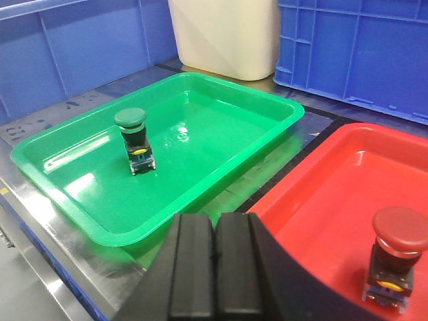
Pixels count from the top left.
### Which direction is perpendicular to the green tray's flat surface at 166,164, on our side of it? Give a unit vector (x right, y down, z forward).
[-0.08, -0.80, -0.60]

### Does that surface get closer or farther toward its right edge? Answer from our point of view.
closer

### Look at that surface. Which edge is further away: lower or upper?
upper

